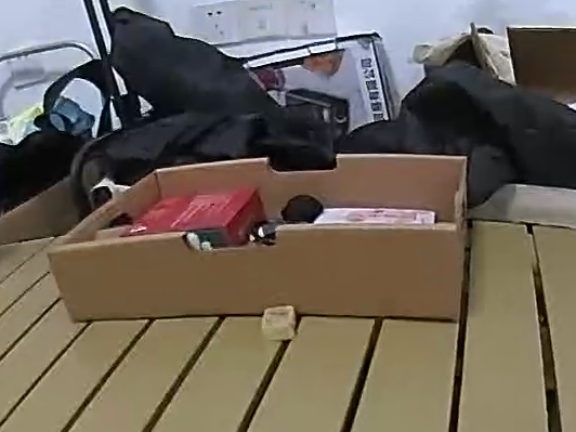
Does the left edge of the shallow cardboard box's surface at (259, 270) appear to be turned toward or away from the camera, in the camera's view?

Away.

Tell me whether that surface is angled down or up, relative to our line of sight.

Down.

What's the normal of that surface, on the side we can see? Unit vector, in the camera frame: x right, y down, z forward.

(-0.24, 0.34, -0.91)

